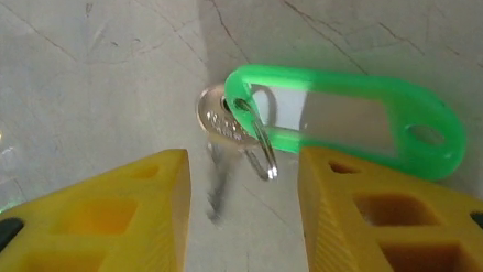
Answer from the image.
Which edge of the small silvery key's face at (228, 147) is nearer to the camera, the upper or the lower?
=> the upper edge
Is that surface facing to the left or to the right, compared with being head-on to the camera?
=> to the left
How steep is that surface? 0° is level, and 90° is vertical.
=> 0°
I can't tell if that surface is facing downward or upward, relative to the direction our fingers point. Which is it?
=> upward
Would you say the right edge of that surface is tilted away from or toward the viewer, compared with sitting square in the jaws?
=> toward the viewer
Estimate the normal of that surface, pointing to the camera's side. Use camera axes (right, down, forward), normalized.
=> [-0.62, 0.36, -0.69]
